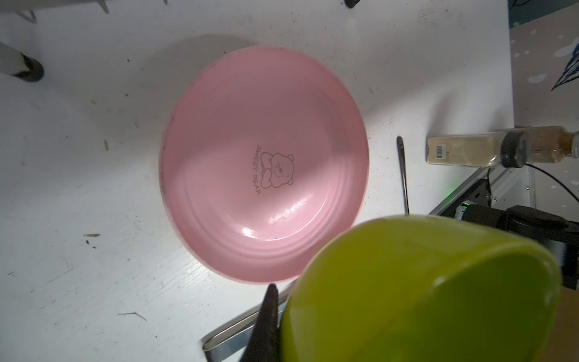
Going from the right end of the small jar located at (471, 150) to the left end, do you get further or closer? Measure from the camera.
Further.
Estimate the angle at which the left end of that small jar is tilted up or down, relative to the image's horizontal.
Down by 2 deg.
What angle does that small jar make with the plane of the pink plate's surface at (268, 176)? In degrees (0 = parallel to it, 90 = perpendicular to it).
85 deg.
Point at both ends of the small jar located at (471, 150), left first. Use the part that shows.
(426, 152) and (529, 148)
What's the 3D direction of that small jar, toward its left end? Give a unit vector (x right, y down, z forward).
(-0.51, -0.08, 0.86)
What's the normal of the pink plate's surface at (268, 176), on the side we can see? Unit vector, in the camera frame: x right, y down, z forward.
(0.44, 0.13, -0.89)
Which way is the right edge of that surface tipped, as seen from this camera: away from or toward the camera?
Away.
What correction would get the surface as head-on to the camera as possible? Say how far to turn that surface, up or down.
Turn it up by 7 deg.
